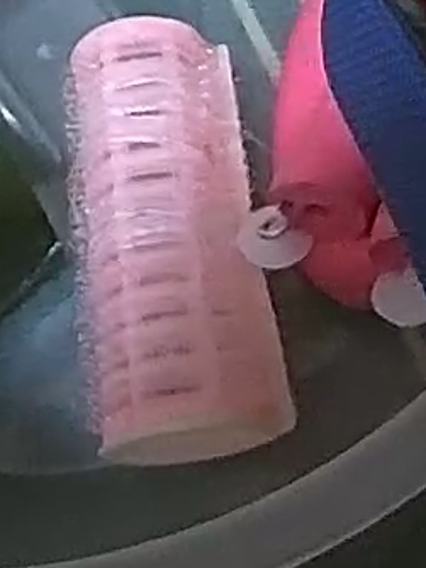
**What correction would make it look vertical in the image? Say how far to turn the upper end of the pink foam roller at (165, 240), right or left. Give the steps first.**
Ends: upper (133, 16); lower (193, 461)
Result: Turn it 8 deg right

